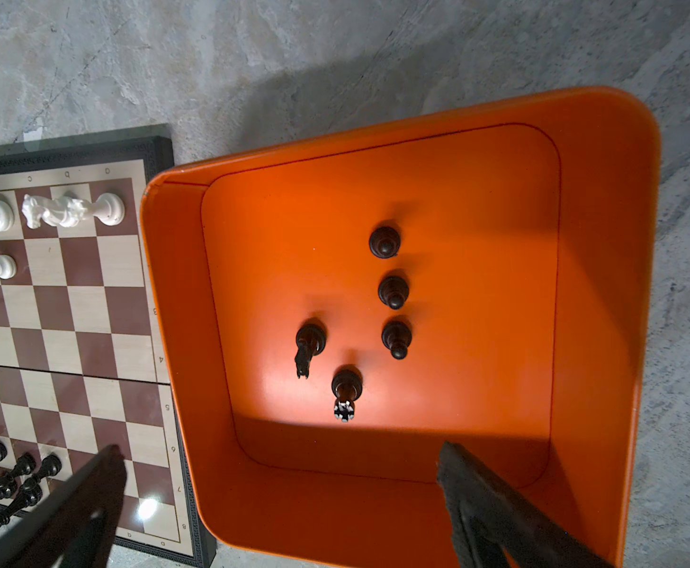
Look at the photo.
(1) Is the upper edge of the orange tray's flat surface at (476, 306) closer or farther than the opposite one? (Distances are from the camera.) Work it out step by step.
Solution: Normal (right, down, forward): (-0.07, 0.23, -0.97)
Result: Closer
